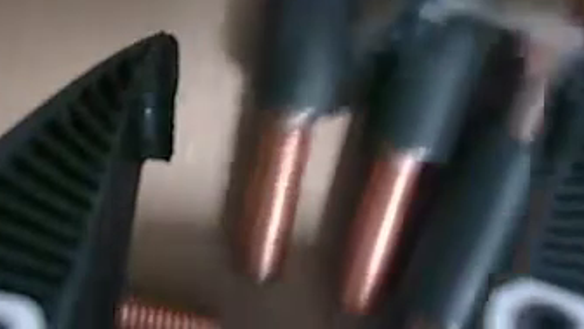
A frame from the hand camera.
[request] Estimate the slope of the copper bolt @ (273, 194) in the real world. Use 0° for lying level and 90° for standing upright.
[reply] 3°.
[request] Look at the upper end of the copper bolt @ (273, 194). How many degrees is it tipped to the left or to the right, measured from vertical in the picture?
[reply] To the right by 11°.
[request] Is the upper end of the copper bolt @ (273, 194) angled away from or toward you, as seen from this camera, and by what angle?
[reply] Toward me by 12°.
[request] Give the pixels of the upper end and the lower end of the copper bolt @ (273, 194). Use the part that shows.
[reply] (288, 113) and (255, 281)
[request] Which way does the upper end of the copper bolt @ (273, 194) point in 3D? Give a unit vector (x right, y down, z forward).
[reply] (0.21, -0.96, -0.18)
